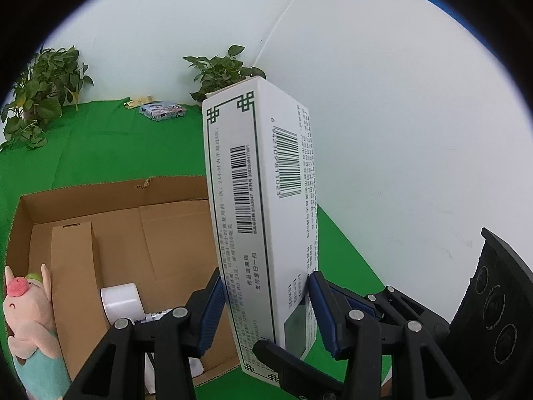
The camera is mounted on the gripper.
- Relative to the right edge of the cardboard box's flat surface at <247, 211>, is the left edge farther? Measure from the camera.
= yes
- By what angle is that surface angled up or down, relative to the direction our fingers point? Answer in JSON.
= {"direction": "up", "degrees": 3}
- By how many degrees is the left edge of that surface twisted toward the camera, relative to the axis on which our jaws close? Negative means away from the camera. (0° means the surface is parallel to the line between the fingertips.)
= -29
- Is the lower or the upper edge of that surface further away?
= the lower edge
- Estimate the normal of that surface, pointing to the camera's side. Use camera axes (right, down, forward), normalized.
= (-0.49, 0.10, -0.87)
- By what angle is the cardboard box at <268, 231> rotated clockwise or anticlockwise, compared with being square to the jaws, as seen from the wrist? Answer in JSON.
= {"direction": "anticlockwise", "degrees": 7}
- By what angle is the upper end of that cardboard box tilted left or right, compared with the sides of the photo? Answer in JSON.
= {"direction": "left", "degrees": 6}
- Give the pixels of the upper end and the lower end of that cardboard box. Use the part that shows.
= <251, 77> and <285, 383>
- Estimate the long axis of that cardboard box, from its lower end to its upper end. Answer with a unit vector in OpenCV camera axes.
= (-0.11, -0.99, -0.07)
